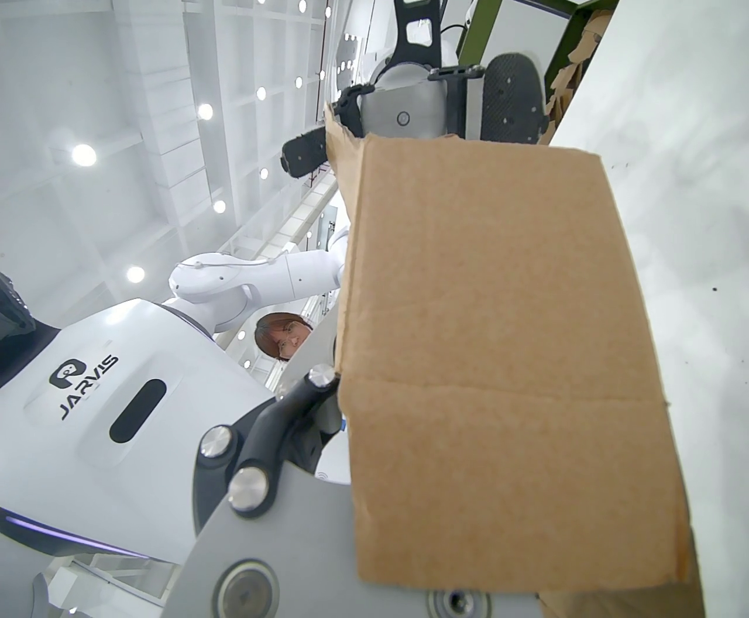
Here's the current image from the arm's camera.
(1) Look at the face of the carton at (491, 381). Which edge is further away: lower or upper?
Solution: The upper edge.
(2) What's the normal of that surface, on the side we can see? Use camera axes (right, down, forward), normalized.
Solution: x=0.02, y=-0.35, z=-0.93
